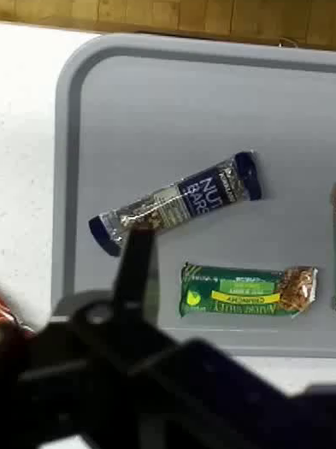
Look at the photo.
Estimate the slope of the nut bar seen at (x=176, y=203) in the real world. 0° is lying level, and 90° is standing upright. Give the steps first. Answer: Ends: left (x=92, y=236); right (x=259, y=170)
Axis, right to left (right, down, forward): x=-0.92, y=0.36, z=0.13
Up: x=0.04, y=0.35, z=-0.93
Result: 2 degrees
